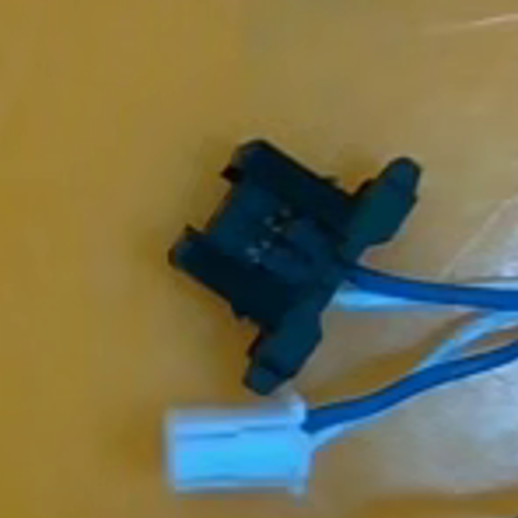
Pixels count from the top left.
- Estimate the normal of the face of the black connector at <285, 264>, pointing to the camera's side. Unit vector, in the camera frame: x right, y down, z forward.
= [0.15, -0.06, -0.99]
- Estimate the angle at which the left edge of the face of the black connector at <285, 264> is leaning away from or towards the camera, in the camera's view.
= 10 degrees towards
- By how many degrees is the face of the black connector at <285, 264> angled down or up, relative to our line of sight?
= 3 degrees up
